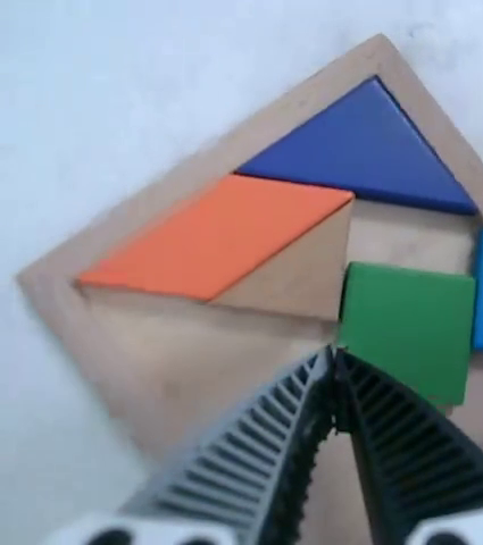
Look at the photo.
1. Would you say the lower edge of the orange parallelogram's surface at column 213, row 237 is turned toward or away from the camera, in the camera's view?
Toward.
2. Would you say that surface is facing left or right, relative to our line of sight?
Left.
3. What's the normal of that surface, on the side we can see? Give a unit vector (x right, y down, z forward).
x=-0.17, y=-0.10, z=-0.98
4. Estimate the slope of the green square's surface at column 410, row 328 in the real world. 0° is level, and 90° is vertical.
2 degrees.
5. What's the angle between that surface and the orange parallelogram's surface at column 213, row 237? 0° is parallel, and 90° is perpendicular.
2 degrees.
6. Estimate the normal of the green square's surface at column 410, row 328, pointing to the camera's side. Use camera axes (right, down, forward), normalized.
x=-0.15, y=-0.07, z=-0.99
